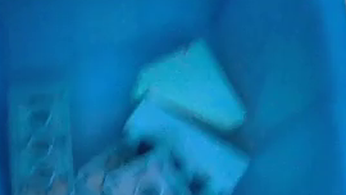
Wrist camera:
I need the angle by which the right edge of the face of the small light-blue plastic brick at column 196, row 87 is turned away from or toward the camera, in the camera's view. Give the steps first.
Normal (right, down, forward): [0.18, -0.36, -0.92]
Result: Away from the camera by 13°
